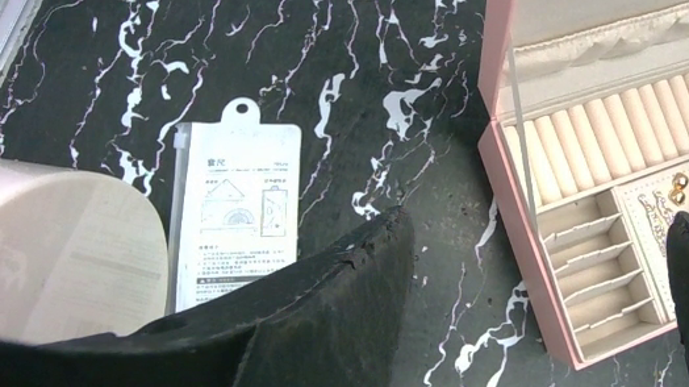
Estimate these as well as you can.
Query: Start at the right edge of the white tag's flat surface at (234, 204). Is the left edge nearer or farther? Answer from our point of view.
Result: Farther
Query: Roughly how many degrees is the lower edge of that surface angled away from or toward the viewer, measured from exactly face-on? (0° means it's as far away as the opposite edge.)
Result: Toward the viewer by 9°
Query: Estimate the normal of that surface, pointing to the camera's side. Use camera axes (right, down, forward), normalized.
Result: [-0.11, -0.17, -0.98]
